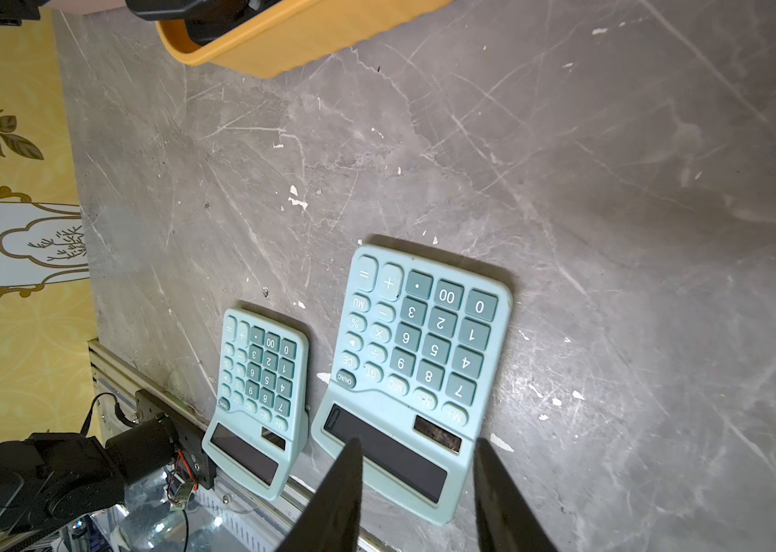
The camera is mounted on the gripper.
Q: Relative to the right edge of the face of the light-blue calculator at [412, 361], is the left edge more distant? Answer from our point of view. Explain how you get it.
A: Normal (right, down, forward): (-0.52, 0.00, -0.85)
Result: Yes.
